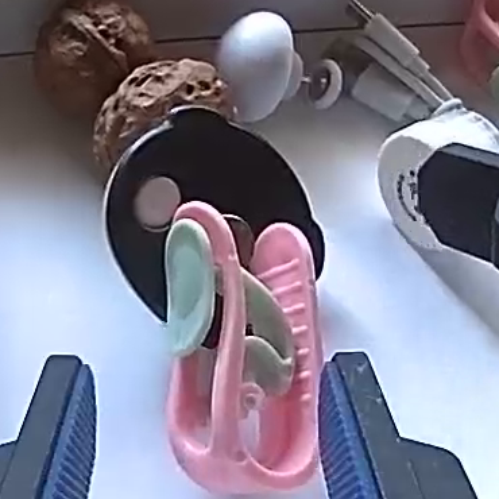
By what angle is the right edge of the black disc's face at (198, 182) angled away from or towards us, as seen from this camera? away by 22 degrees
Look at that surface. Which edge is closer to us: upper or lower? lower
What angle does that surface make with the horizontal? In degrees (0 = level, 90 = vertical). 27 degrees
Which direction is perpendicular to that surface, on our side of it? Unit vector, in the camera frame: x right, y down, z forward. x=0.42, y=-0.19, z=-0.89
